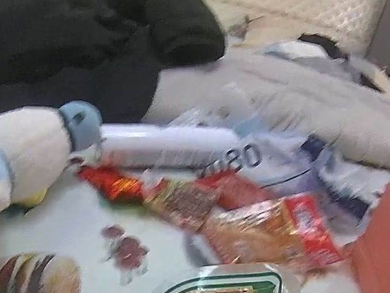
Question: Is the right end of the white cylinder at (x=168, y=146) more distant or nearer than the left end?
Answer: more distant

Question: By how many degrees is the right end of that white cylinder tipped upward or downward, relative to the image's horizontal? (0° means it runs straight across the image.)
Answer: up by 1°

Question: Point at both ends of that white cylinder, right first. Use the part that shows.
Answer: (x=238, y=147) and (x=97, y=148)

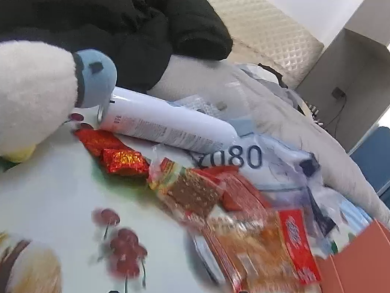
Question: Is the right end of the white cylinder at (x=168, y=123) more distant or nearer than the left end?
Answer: more distant

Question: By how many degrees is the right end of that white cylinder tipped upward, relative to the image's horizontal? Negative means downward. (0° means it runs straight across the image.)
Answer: -16

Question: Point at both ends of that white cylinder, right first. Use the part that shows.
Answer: (x=235, y=145) and (x=99, y=106)

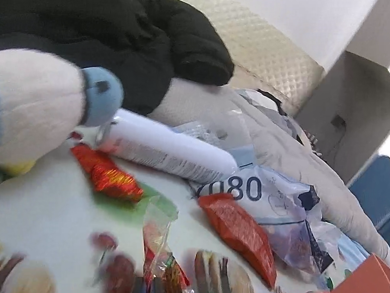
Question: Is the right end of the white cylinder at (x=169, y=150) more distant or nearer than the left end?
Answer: more distant

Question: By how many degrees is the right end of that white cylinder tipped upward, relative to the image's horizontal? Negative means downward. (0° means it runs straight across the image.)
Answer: -20

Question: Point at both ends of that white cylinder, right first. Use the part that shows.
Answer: (x=235, y=176) and (x=102, y=127)

